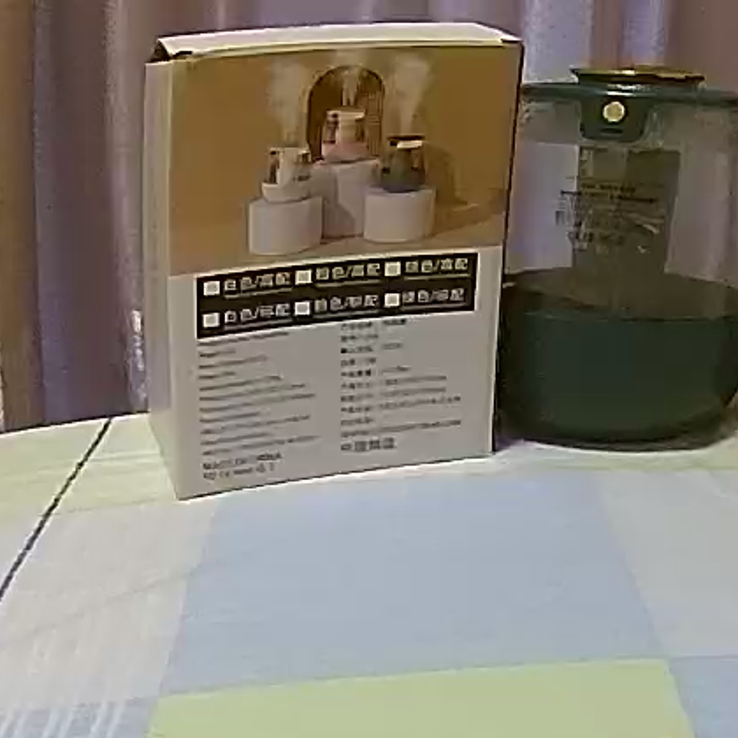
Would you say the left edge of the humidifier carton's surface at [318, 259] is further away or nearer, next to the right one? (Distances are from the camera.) nearer
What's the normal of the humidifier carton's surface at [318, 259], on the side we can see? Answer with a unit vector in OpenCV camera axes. (0.21, 0.22, -0.95)
